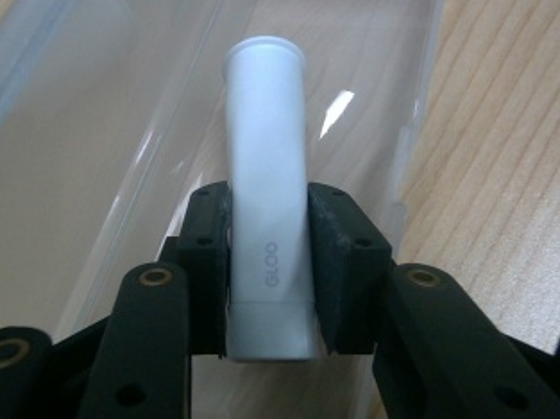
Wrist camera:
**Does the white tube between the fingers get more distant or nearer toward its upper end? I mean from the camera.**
More distant

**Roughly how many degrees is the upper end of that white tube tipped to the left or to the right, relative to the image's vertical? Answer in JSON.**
{"direction": "left", "degrees": 1}

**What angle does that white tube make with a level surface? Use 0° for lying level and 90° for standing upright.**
6°

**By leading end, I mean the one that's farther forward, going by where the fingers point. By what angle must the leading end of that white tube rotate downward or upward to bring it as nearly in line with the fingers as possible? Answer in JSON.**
{"turn": "down", "degrees": 55}

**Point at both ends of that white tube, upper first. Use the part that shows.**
(265, 36) and (273, 361)

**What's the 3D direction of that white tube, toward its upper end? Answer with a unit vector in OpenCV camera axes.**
(-0.03, -0.96, 0.28)

